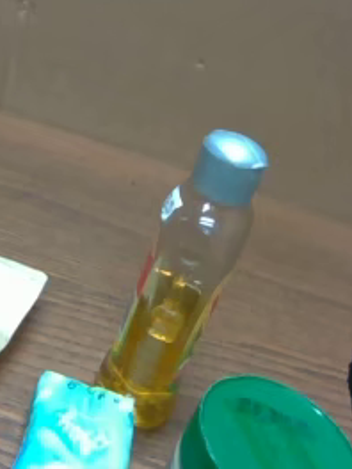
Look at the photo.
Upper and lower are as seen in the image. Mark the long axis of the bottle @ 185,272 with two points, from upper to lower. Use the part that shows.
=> 243,135 and 123,417
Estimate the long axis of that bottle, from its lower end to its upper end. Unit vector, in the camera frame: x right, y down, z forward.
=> x=0.36, y=-0.86, z=-0.38
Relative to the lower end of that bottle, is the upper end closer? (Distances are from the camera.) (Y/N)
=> Y
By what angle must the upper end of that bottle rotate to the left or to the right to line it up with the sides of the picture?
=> turn it 23 deg left
